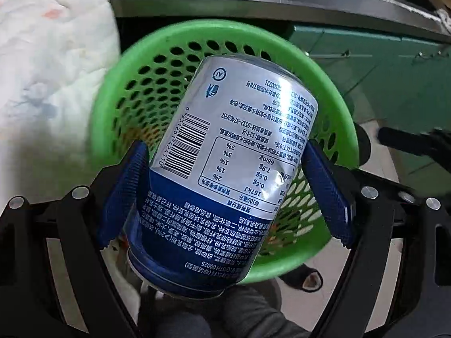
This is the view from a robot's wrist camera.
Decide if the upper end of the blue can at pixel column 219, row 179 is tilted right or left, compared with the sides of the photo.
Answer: right
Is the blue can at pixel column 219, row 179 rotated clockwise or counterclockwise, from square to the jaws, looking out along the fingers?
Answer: clockwise
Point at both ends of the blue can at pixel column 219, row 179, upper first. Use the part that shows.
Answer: column 267, row 60 and column 166, row 293
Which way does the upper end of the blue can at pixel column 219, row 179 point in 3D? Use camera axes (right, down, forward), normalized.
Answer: (0.38, -0.92, 0.03)
